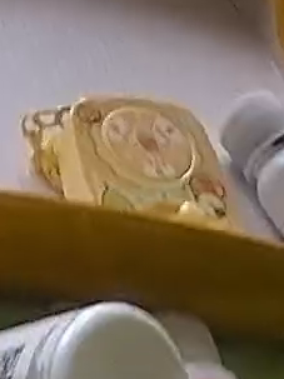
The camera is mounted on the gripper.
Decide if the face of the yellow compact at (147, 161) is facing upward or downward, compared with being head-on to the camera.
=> Up.
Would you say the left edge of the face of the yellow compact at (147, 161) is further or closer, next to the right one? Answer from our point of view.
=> Closer.
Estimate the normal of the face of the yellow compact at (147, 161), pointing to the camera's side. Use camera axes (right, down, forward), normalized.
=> x=0.35, y=-0.57, z=-0.74
